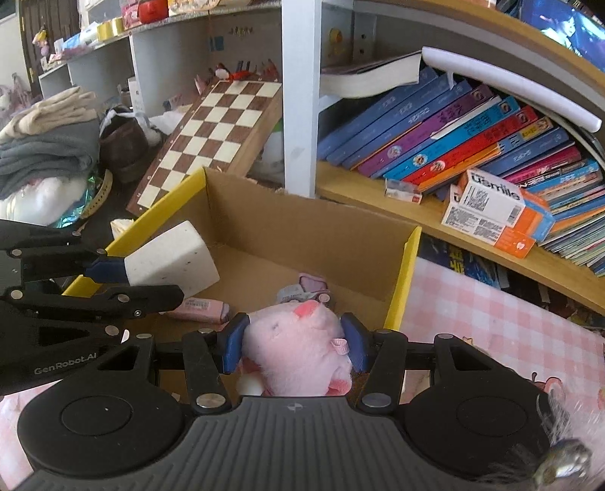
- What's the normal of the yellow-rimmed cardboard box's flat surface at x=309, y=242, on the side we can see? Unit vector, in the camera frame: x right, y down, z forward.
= [-0.41, 0.63, -0.66]
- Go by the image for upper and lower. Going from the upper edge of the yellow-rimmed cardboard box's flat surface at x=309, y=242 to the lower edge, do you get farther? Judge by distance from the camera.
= yes
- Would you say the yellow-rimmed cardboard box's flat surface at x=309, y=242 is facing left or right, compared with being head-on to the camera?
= left
